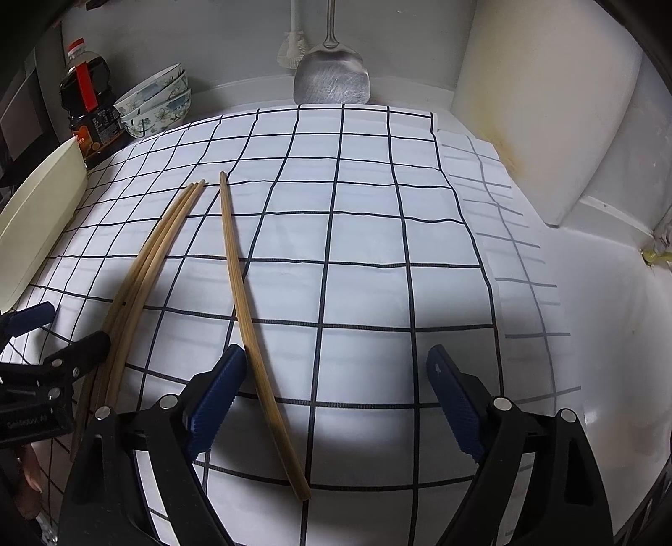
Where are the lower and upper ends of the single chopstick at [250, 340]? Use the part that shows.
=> [306, 500] and [223, 171]
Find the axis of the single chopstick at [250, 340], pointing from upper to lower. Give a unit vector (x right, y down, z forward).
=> (0.37, 0.76, -0.54)
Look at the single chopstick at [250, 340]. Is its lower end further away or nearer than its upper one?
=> Nearer.
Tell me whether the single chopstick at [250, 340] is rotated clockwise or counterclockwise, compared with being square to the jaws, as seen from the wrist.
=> Counterclockwise.
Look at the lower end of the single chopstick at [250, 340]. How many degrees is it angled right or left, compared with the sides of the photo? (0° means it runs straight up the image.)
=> 14 deg right.
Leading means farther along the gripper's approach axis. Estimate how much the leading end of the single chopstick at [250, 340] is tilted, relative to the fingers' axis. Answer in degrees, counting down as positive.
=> -43
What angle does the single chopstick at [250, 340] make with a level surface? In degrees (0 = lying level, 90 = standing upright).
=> 1 deg.
